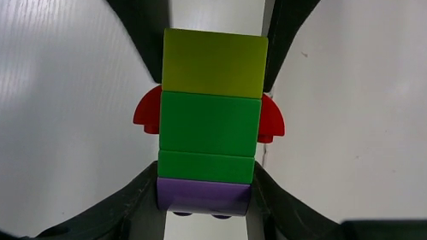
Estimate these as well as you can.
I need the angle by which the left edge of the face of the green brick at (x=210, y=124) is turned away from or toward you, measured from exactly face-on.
away from me by 2 deg

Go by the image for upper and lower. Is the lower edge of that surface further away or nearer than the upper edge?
further away

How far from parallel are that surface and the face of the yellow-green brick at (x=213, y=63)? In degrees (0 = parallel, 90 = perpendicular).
3 deg

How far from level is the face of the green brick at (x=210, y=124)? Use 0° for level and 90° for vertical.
33 deg

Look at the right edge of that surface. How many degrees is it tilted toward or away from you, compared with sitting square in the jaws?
0 deg

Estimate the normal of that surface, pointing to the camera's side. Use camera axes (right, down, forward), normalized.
x=-0.02, y=0.21, z=-0.98

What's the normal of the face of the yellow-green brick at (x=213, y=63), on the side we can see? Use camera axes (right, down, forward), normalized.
x=0.00, y=0.17, z=-0.99

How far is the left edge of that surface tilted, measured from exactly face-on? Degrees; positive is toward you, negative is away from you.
0

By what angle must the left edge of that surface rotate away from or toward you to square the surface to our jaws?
turn it away from me by 1 deg

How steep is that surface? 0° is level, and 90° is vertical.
30 deg

